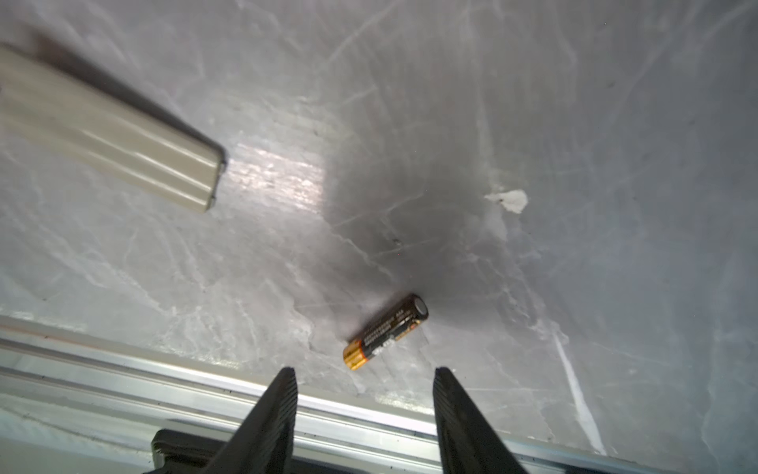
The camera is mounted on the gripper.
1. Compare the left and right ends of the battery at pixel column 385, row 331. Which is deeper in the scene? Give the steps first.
Ends: left column 345, row 362; right column 423, row 302
Axis, right to left (right, down, forward): [-0.68, 0.63, 0.38]
Result: The left end.
